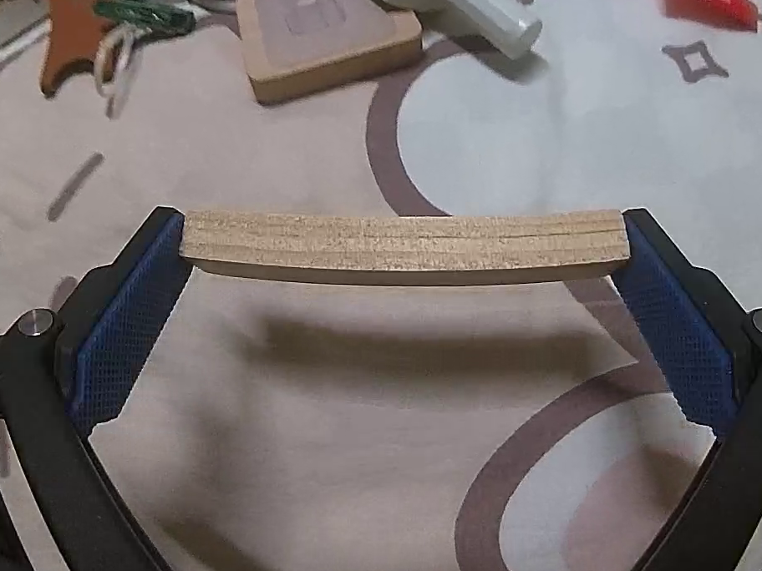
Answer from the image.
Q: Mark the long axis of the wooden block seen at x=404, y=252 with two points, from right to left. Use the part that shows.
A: x=628, y=240 and x=181, y=241
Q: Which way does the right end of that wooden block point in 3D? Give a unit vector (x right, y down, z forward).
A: (1.00, 0.01, -0.07)
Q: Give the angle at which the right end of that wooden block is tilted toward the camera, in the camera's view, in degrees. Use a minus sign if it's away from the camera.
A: 2
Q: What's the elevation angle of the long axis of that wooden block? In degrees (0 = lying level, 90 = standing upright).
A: 1°
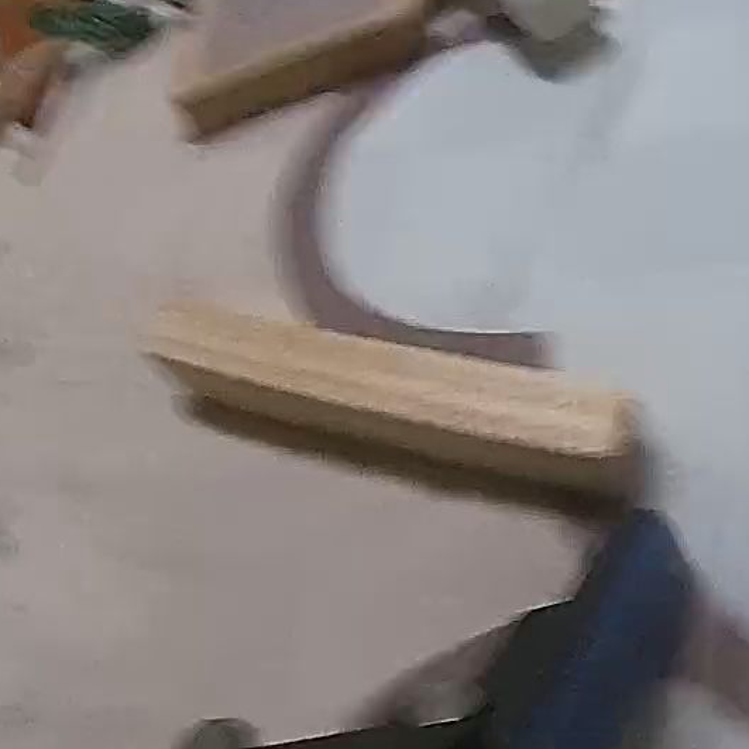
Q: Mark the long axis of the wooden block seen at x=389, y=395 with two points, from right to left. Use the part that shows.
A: x=640, y=448 and x=147, y=330
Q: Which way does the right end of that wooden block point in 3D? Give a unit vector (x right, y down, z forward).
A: (0.81, 0.16, -0.56)
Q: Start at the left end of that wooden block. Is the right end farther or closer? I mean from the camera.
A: closer
